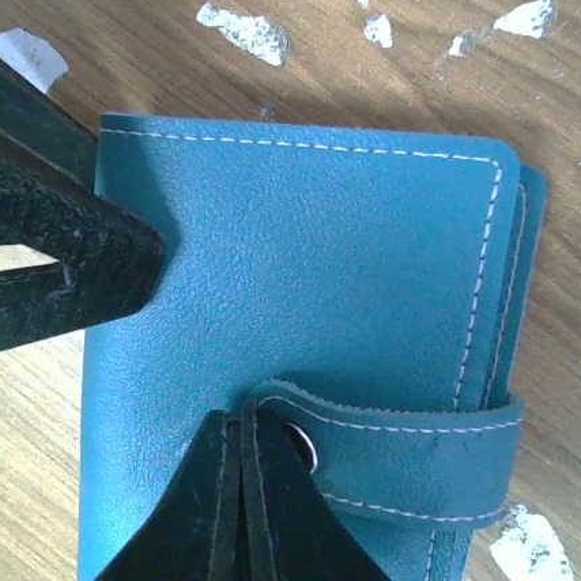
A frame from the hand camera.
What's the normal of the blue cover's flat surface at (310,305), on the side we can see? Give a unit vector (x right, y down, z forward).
x=-0.11, y=0.23, z=-0.97
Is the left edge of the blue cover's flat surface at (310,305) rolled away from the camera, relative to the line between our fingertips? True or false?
True
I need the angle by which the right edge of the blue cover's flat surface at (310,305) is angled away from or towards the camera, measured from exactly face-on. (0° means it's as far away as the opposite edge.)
Towards by 4 degrees
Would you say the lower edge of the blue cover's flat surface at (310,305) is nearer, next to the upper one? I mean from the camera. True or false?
False
